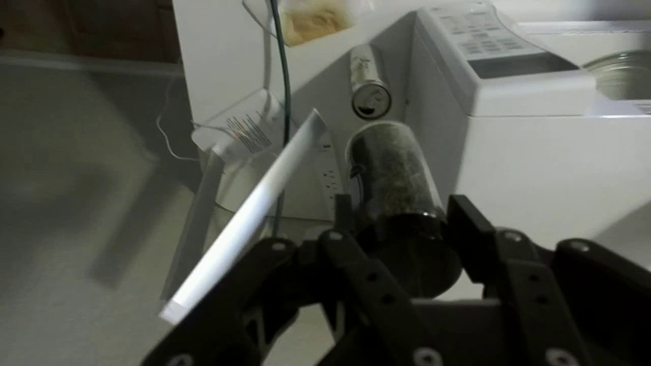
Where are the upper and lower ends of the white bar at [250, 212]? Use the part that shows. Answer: [320, 113] and [172, 324]
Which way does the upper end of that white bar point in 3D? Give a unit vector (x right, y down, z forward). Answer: (0.47, -0.76, 0.45)
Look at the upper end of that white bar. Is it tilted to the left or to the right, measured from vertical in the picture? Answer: To the right.
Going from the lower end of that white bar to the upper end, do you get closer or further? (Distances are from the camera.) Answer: Further.
